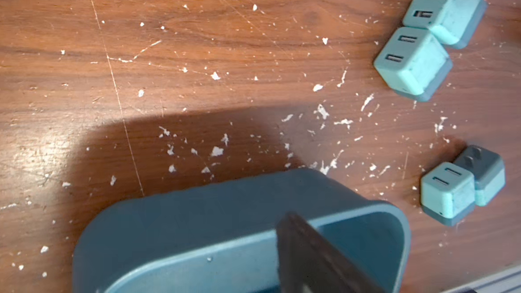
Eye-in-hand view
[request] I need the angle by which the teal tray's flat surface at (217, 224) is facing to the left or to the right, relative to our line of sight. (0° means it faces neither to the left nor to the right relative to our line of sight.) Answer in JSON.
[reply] {"direction": "right", "degrees": 6}
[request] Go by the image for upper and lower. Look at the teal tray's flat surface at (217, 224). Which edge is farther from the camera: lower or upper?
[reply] The upper edge.
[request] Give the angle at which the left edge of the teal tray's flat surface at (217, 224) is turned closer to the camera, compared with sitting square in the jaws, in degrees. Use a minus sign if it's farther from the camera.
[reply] -1
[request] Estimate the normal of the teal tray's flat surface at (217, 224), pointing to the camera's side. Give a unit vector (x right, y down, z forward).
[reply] (0.06, -0.93, -0.36)
